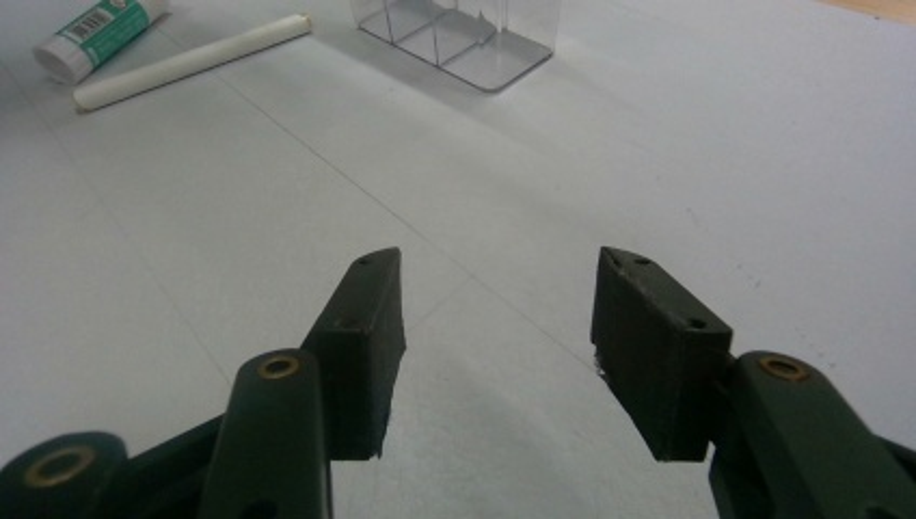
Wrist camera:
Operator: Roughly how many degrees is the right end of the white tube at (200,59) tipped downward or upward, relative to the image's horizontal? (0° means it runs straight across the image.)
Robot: Upward by 19°
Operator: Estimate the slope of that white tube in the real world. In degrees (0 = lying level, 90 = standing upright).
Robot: 0°
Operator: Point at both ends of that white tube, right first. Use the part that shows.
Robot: (309,22) and (74,102)
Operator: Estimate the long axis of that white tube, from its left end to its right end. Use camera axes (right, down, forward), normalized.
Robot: (0.84, -0.46, 0.29)
